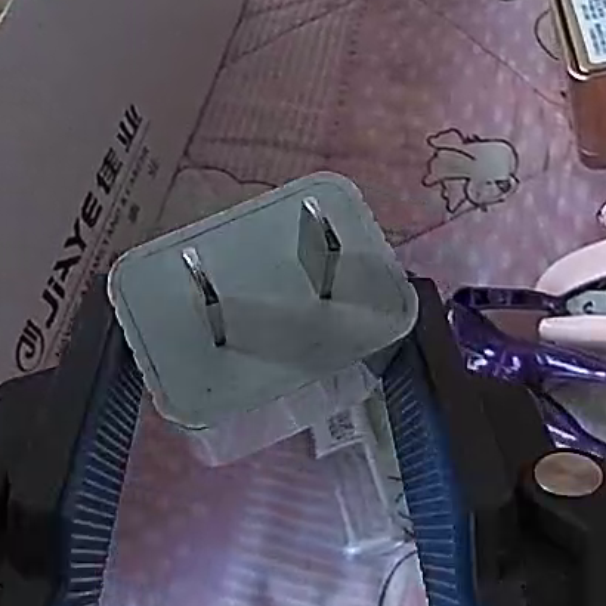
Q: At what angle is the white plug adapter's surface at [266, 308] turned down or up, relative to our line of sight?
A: 17 degrees up
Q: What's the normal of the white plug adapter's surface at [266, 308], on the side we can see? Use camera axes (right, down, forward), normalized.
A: [-0.02, -0.30, -0.95]
